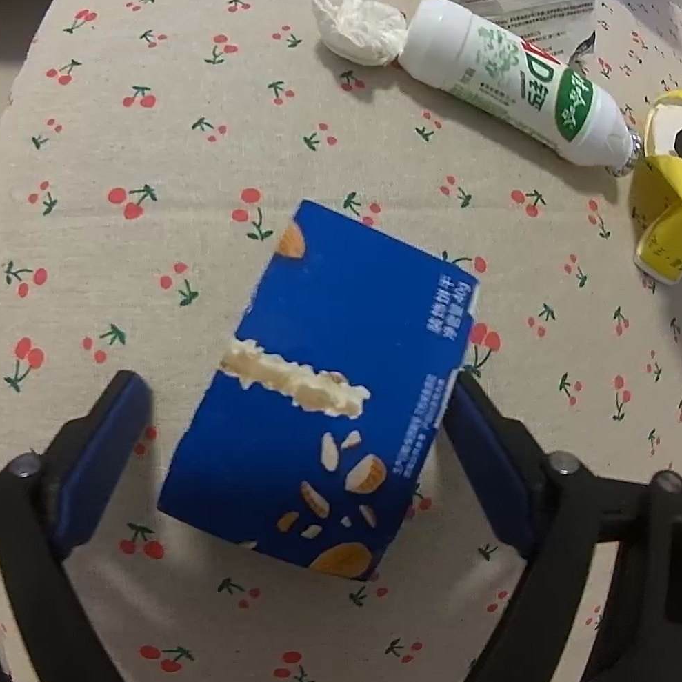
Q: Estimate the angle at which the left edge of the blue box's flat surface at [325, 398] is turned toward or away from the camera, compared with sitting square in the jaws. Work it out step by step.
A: Normal (right, down, forward): [0.20, -0.12, -0.97]
Line between the fingertips: [0.99, -0.01, 0.12]
Result: toward by 5°
